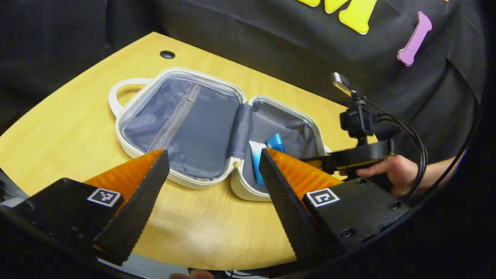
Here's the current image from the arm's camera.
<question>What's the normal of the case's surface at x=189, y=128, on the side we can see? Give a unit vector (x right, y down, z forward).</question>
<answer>(0.46, -0.53, -0.71)</answer>
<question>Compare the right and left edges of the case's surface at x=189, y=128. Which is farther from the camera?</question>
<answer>right</answer>
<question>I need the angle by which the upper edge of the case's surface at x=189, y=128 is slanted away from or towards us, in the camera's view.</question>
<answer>35 deg away</answer>
